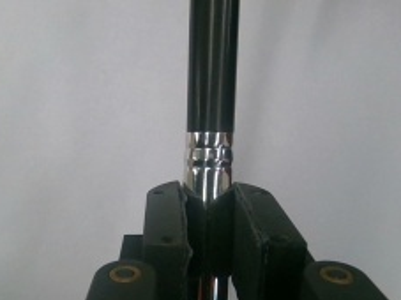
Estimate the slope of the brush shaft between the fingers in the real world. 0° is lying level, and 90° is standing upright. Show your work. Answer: Ends: upper (215, 0); lower (209, 132)
Axis, lower to upper (right, down, forward): (0.03, -1.00, -0.04)
Up: (0.12, -0.38, -0.92)
Result: 25 degrees
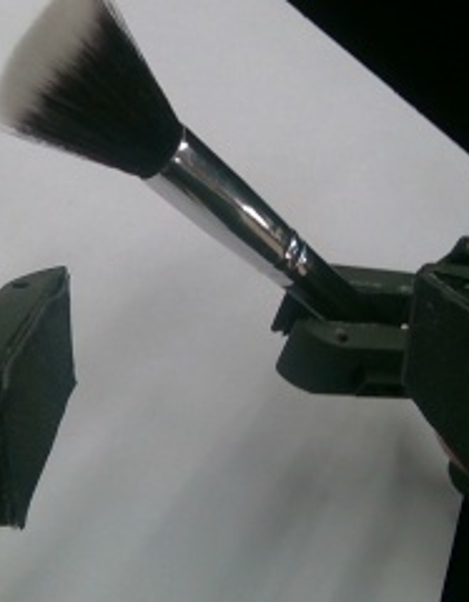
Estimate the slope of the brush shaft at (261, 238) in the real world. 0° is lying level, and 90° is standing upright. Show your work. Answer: Ends: left (164, 153); right (359, 325)
Axis, right to left (right, down, forward): (-0.62, -0.46, -0.63)
Up: (0.48, -0.47, -0.74)
Result: 23 degrees
